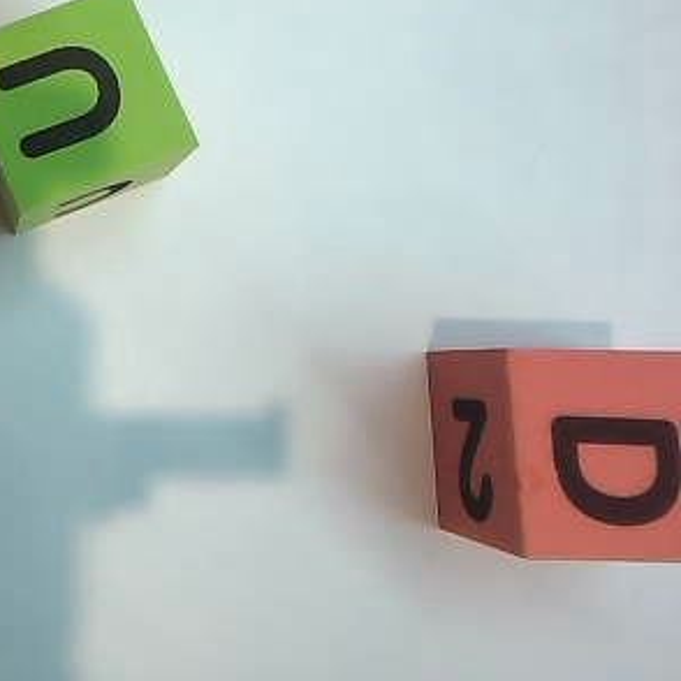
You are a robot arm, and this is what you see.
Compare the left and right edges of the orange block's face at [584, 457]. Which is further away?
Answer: Right
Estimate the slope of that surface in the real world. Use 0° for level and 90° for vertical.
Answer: 2 deg
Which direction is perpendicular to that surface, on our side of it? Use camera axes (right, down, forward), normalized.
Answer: x=0.29, y=-0.04, z=-0.96
